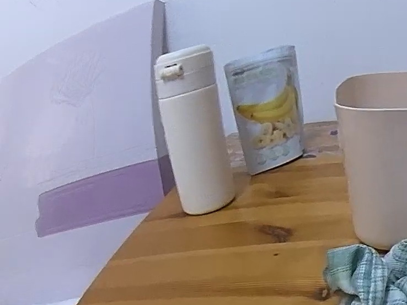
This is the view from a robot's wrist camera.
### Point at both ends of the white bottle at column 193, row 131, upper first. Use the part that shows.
column 181, row 49 and column 211, row 212

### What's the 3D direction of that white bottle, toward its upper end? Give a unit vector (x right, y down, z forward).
[-0.23, -0.94, -0.26]

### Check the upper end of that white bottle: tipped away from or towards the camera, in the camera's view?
towards

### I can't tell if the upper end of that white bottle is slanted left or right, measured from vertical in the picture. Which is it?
left

